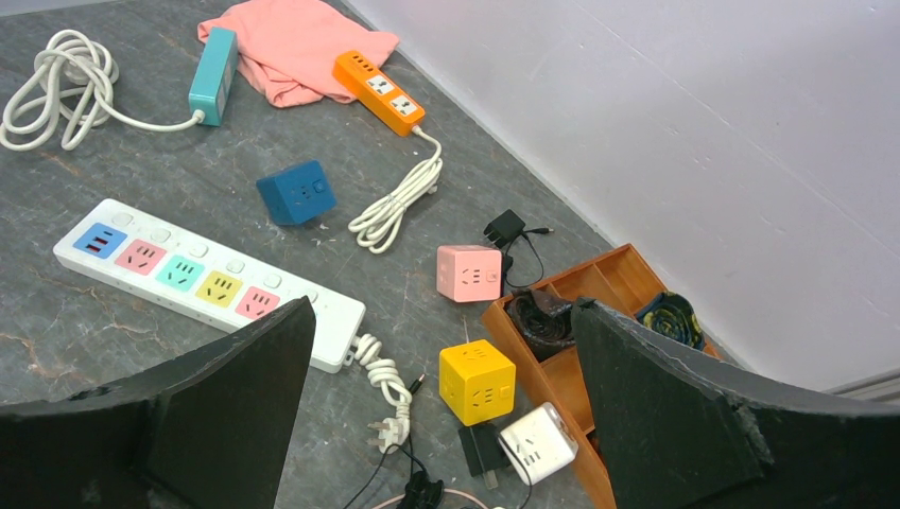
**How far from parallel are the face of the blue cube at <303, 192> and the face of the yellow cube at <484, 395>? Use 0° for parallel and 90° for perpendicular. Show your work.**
Normal (right, down, forward): x=0.67, y=0.04, z=-0.74
Other normal: x=0.44, y=0.32, z=-0.84
Result: 22 deg.

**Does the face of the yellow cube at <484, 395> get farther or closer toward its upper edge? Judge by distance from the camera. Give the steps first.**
Normal (right, down, forward): x=0.44, y=0.32, z=-0.84
Result: Closer.

